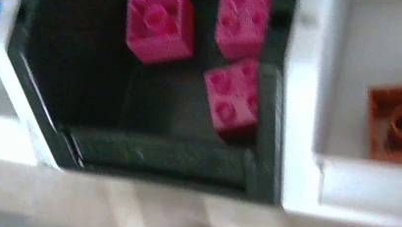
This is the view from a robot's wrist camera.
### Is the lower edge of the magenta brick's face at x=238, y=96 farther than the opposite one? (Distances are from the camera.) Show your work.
Normal (right, down, forward): (-0.41, -0.34, -0.85)
Result: no

